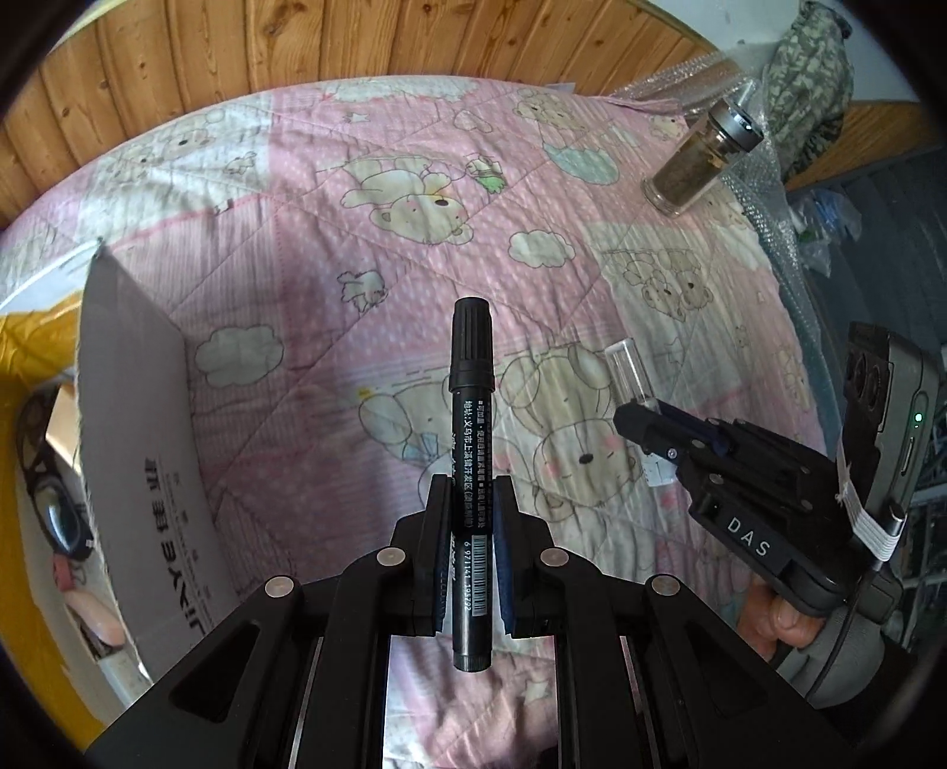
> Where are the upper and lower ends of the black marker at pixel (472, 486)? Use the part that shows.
(473, 297) and (471, 671)
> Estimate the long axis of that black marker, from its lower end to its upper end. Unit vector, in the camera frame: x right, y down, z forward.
x=0.00, y=-0.97, z=0.24
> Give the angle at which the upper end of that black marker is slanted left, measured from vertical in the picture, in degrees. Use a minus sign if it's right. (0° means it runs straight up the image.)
0
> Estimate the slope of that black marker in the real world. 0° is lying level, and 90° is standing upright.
3 degrees
